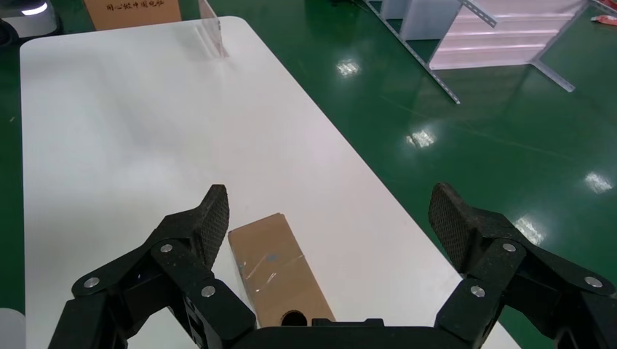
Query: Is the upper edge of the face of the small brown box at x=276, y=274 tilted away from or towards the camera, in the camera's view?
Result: Away
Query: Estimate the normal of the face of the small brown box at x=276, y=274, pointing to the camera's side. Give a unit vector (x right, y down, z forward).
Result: x=0.05, y=-0.62, z=-0.78
